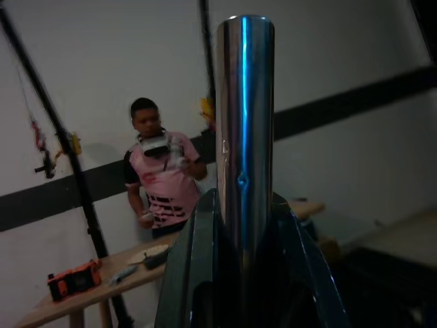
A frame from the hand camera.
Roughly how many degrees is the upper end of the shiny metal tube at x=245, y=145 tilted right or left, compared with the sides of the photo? 0°.
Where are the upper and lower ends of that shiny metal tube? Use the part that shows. x=245, y=15 and x=244, y=266
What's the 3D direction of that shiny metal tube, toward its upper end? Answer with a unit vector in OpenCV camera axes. x=0.00, y=-1.00, z=-0.03
